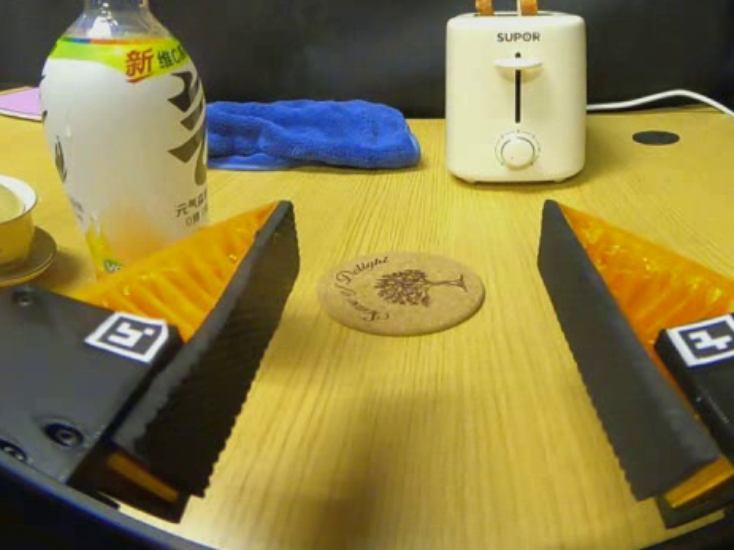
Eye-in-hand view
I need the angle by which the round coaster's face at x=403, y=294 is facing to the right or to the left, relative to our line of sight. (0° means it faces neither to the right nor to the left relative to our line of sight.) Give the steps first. Normal (right, down, forward): x=-0.04, y=-0.81, z=-0.58
Result: 2 degrees left.
